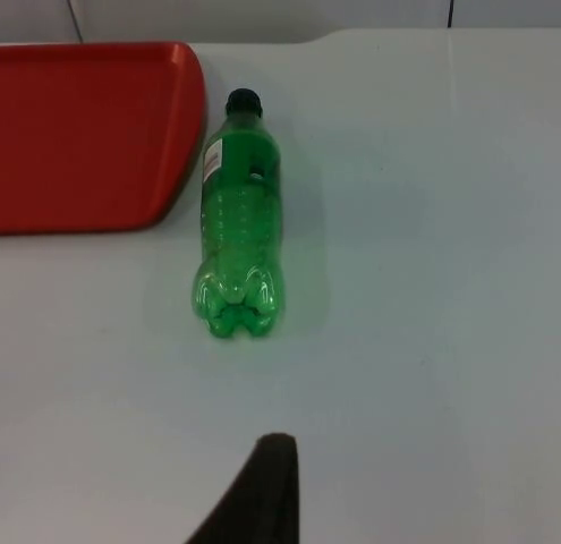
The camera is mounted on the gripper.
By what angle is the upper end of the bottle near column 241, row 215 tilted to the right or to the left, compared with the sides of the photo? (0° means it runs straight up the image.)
1 degree right
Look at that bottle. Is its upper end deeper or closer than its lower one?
Deeper
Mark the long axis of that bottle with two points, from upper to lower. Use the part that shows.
column 244, row 88 and column 238, row 337
